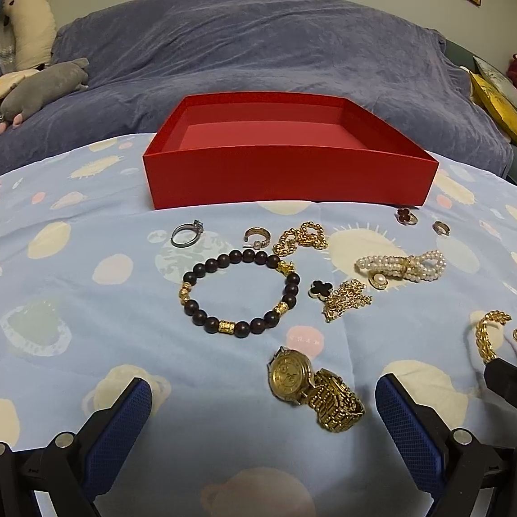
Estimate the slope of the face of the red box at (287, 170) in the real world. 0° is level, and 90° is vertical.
90 deg
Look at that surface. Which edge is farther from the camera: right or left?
the right edge
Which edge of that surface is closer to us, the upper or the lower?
the upper edge
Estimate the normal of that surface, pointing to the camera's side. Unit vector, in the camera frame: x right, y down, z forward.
[0.11, 0.69, -0.72]
